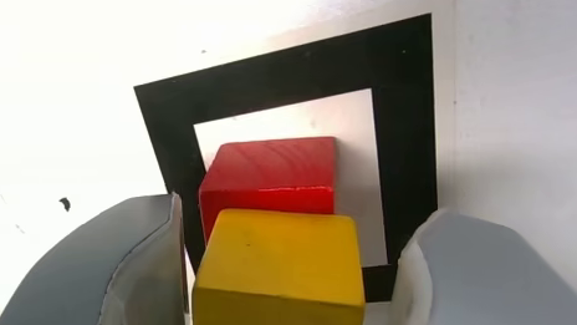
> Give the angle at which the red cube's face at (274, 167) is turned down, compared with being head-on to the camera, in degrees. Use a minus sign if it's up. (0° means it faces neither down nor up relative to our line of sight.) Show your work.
Normal (right, down, forward): (-0.07, -0.91, -0.40)
Result: -66
